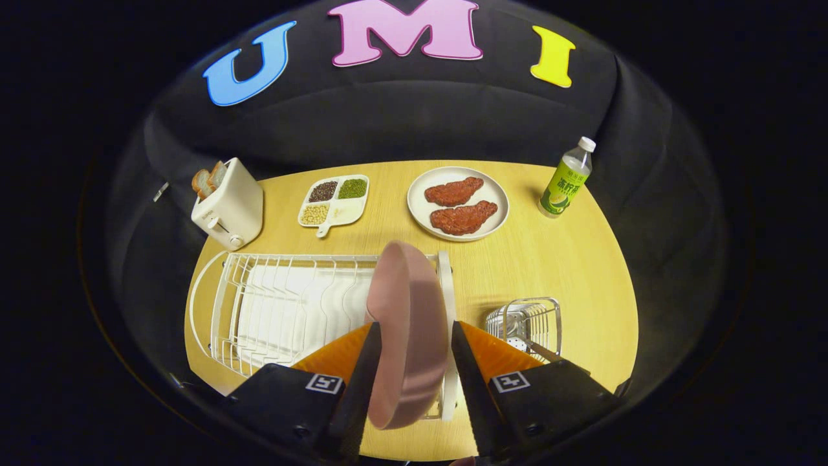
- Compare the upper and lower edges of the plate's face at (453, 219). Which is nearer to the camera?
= the lower edge
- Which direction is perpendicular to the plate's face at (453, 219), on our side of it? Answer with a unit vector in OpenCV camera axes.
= x=-0.10, y=-0.55, z=-0.83
